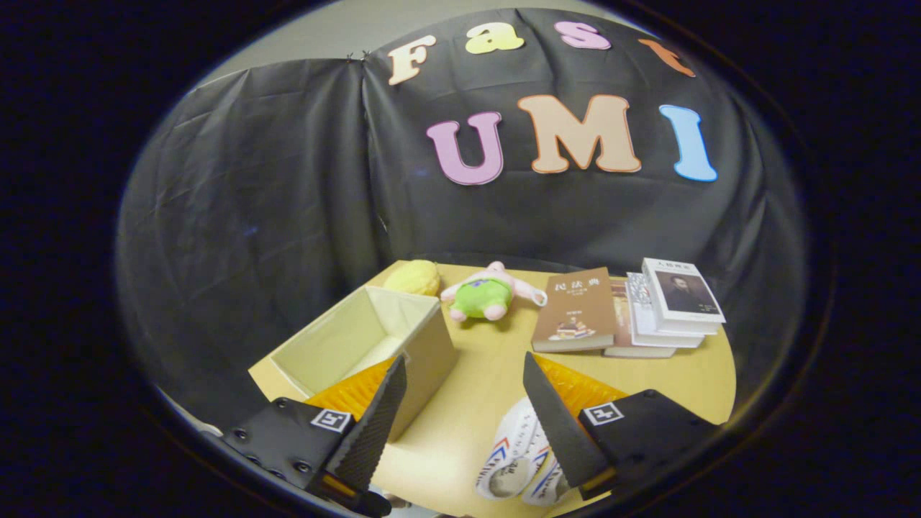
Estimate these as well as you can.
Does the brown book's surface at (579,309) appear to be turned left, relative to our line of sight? yes
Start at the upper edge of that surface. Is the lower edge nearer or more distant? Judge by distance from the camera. nearer
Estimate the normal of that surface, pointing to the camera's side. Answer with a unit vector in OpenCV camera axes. [-0.39, -0.87, -0.29]
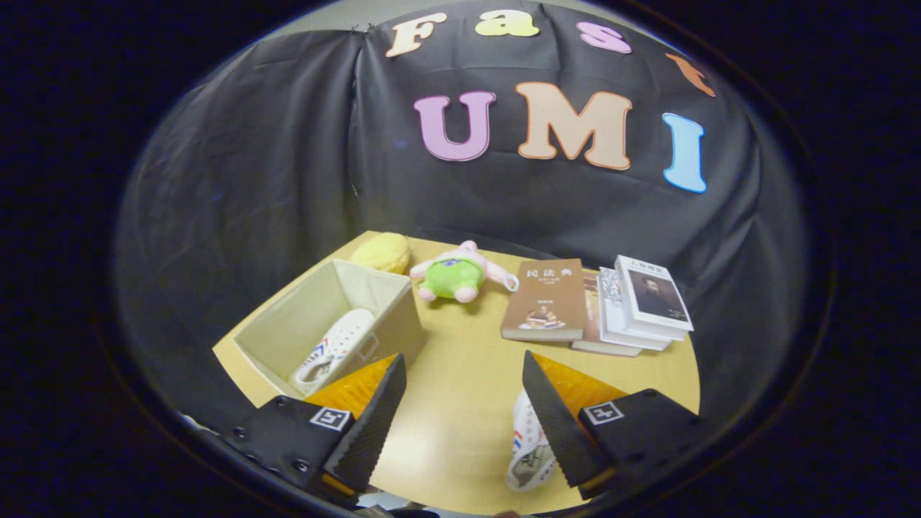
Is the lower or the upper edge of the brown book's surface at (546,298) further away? upper
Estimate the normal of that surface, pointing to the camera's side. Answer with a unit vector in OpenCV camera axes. [-0.27, -0.86, -0.44]
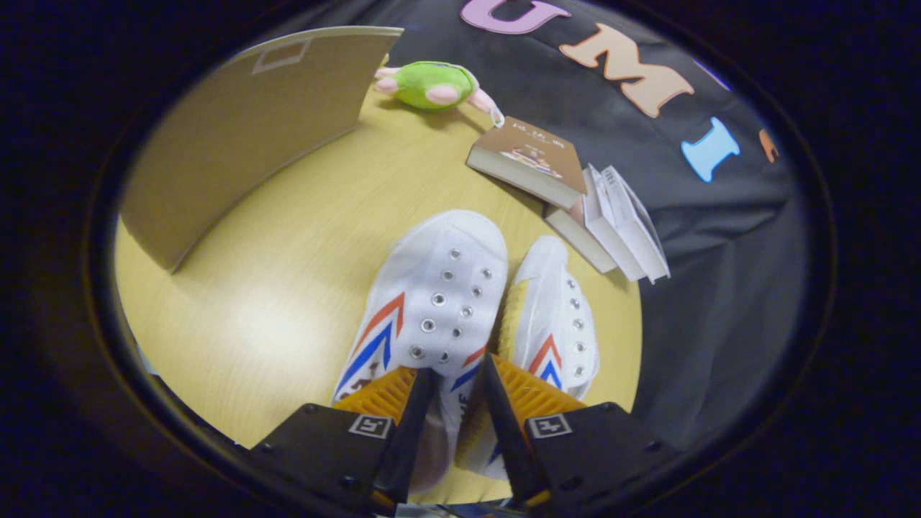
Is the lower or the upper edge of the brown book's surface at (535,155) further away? upper
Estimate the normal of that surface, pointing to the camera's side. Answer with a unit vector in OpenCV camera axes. [0.25, -0.53, -0.81]
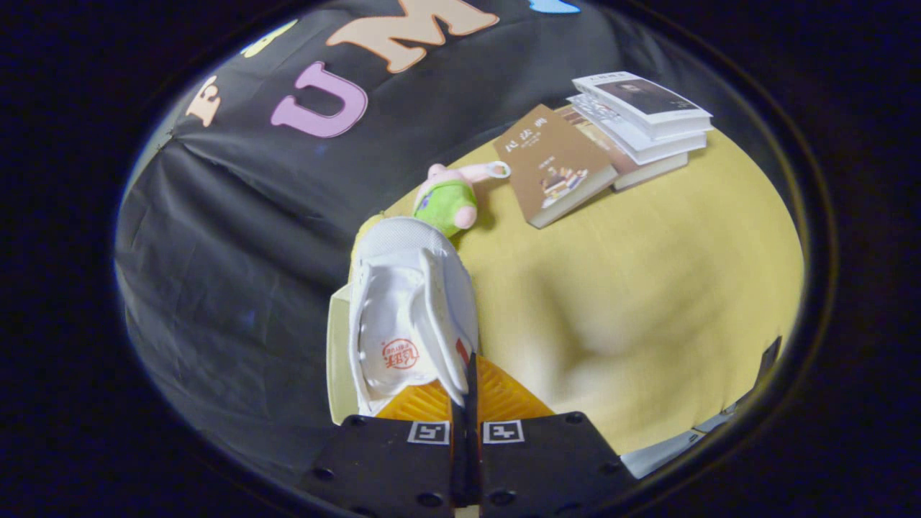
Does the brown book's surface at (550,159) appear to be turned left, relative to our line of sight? yes
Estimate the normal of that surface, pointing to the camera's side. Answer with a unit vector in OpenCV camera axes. [-0.80, -0.23, -0.56]
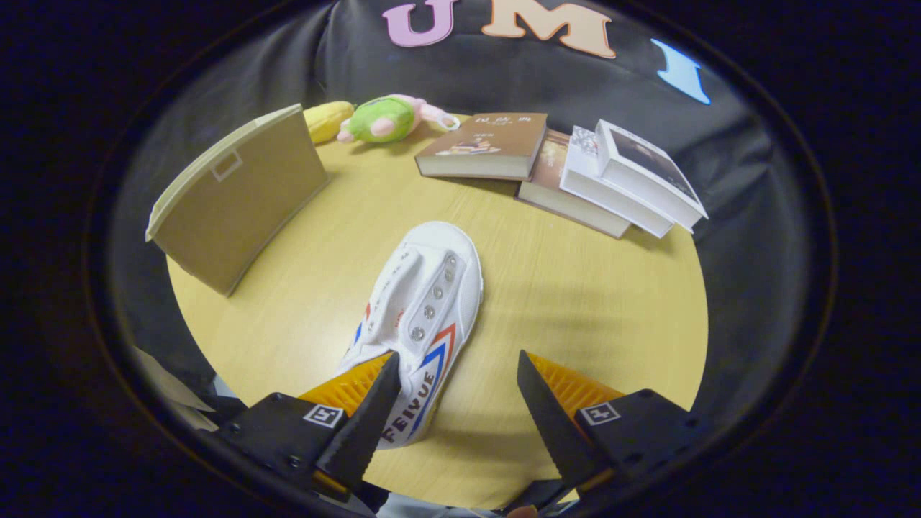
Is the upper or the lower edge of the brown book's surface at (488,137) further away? upper
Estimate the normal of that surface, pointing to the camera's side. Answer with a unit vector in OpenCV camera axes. [-0.22, -0.60, -0.77]
